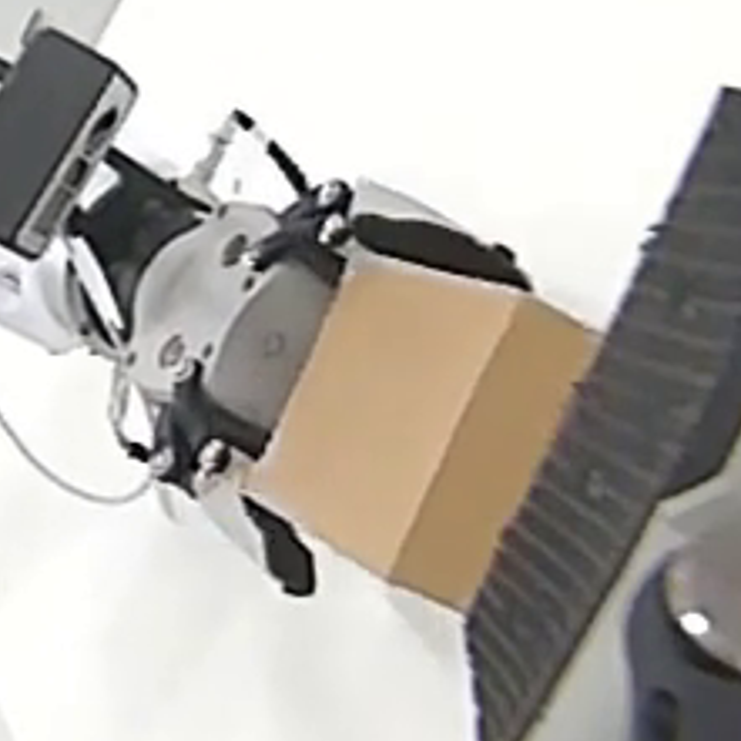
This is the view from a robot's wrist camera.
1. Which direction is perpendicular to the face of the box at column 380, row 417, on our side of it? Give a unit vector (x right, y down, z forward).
[-0.76, -0.40, -0.52]
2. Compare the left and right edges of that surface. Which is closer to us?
The right edge.
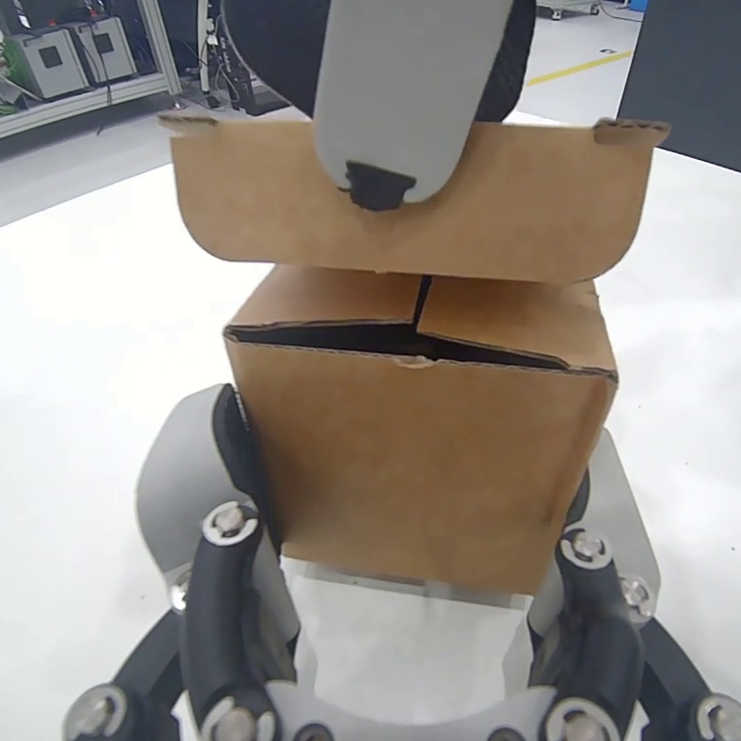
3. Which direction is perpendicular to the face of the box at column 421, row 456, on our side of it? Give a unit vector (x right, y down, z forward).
[-0.24, 0.50, -0.83]
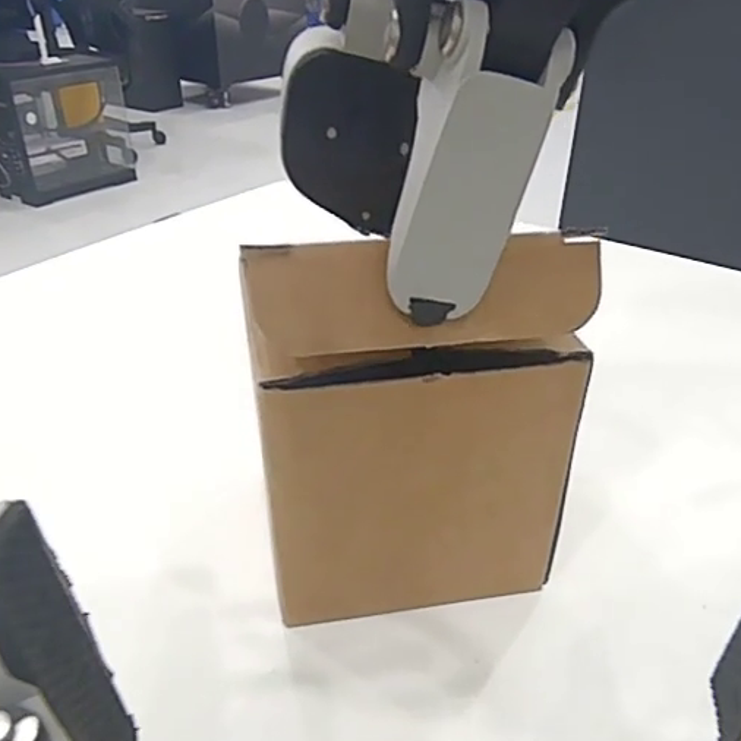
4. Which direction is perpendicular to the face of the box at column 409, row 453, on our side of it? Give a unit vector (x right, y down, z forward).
[0.16, 0.38, -0.91]
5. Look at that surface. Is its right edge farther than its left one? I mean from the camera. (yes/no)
Yes.
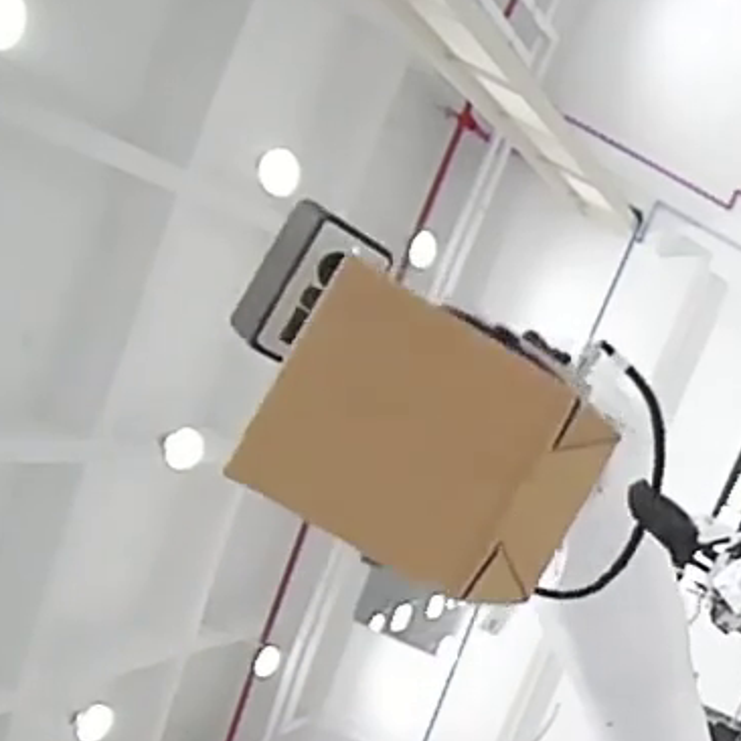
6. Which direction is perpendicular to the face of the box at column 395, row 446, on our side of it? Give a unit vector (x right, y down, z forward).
[-0.34, -0.13, -0.93]
